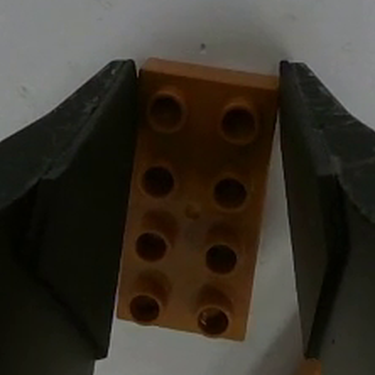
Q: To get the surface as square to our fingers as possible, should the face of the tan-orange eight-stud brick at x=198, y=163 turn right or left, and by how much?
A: turn it right by 5°
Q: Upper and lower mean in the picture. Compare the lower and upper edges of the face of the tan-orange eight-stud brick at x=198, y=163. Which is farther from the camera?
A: the lower edge
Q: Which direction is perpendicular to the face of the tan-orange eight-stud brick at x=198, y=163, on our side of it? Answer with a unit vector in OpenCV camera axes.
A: x=-0.13, y=0.44, z=-0.89
